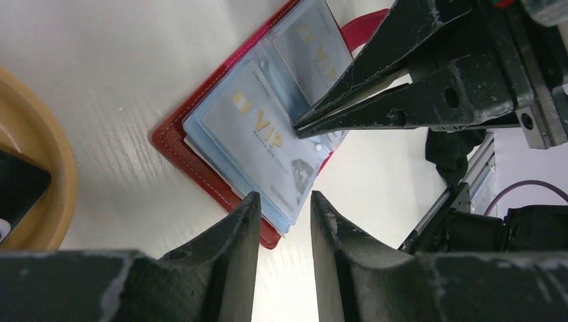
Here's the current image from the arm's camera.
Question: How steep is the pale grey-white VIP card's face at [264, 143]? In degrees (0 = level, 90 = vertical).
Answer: 4°

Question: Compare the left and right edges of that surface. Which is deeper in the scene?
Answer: the right edge

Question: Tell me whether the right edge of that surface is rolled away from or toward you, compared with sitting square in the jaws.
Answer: away from me

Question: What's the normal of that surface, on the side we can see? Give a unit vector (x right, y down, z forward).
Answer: (0.70, -0.01, -0.71)

